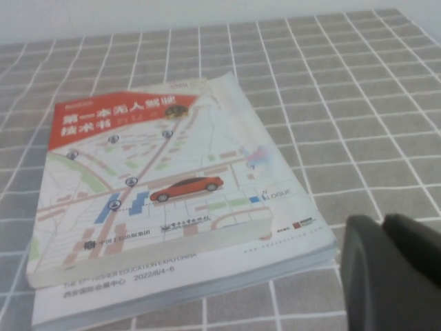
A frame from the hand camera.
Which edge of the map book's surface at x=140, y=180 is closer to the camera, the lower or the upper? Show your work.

Normal (right, down, forward): [-0.08, -0.78, -0.62]
Result: the lower edge

